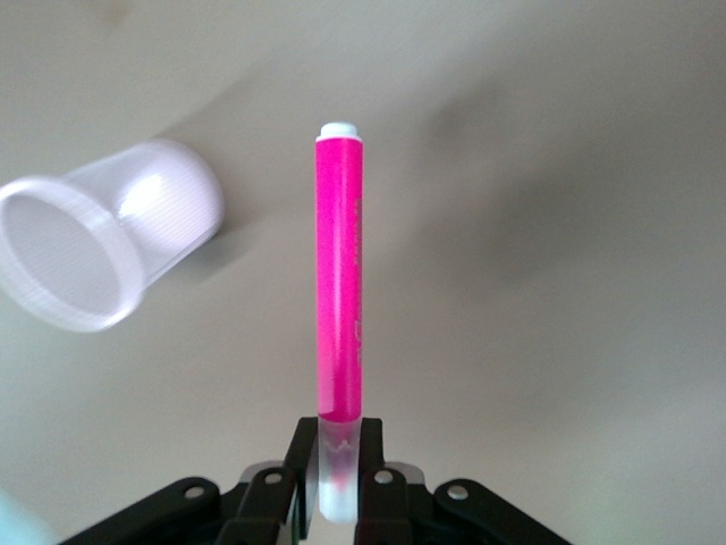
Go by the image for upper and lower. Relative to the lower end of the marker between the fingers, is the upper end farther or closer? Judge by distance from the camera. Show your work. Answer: Ends: upper column 342, row 123; lower column 336, row 522
Axis, lower to upper (right, down, forward): x=0.02, y=-0.99, z=-0.13
Result: closer
